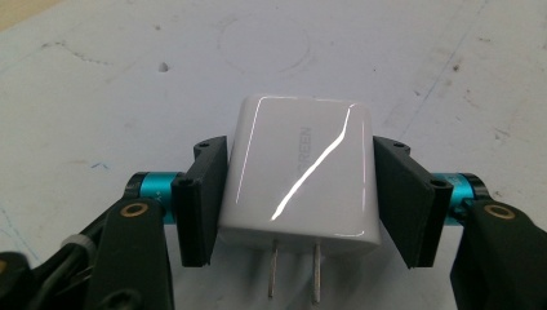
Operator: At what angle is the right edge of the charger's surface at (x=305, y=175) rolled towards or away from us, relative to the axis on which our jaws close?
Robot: 1° towards.
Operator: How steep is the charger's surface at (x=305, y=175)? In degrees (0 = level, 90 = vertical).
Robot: 4°.
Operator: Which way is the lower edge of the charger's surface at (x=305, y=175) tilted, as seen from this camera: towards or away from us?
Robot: Towards.
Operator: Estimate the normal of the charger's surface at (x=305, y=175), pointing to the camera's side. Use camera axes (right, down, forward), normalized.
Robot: x=-0.01, y=-0.43, z=-0.90
